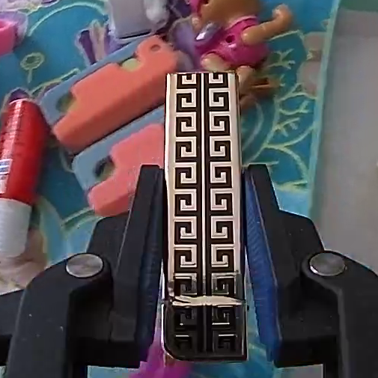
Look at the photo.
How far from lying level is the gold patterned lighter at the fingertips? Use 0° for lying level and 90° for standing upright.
6 deg
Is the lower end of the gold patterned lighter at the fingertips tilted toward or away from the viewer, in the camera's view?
Toward
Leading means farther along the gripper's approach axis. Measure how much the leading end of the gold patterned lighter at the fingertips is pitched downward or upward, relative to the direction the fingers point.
43 deg up
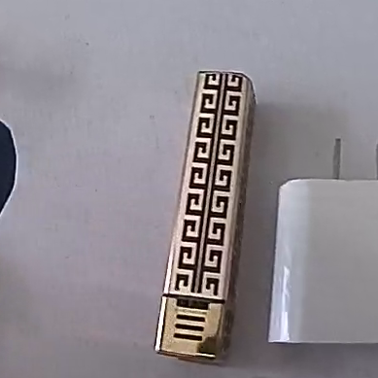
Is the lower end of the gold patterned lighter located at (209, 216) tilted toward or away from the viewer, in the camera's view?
Toward
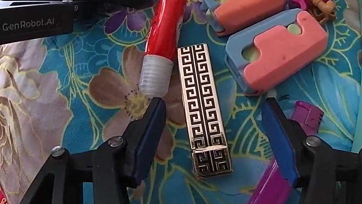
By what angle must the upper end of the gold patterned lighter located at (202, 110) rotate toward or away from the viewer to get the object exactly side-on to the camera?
Turn it 14 deg toward the viewer
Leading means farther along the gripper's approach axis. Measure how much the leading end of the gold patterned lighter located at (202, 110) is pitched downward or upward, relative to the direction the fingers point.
45 deg up
